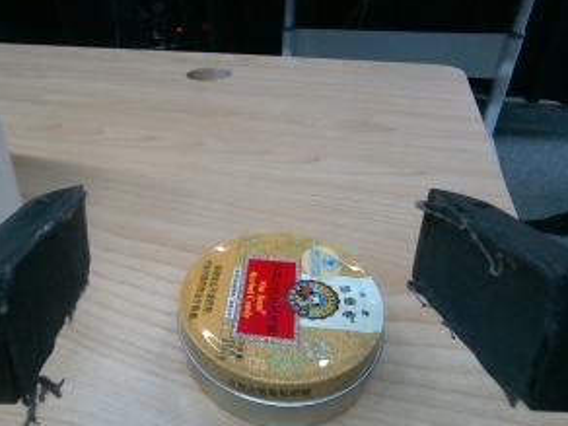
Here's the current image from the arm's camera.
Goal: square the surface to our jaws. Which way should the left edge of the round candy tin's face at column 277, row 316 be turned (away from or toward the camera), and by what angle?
Turn it 4° toward the camera.
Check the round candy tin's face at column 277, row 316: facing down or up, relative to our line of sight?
Up.
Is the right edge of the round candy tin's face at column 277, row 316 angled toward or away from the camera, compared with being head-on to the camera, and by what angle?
3° away.
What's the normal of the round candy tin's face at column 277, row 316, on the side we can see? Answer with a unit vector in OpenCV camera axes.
[0.03, -0.81, -0.59]
